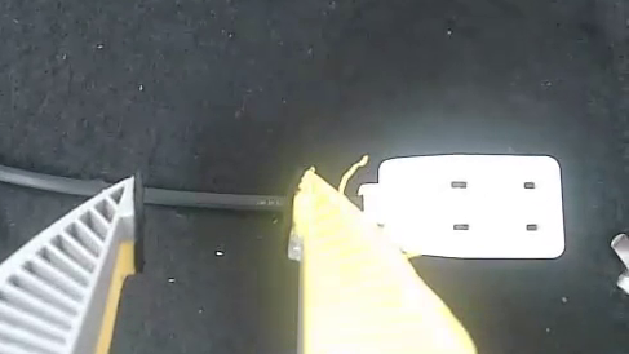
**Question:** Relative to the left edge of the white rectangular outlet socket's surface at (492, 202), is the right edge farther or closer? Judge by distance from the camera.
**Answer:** farther

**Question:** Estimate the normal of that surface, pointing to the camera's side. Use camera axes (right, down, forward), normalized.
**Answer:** x=0.25, y=-0.04, z=-0.97

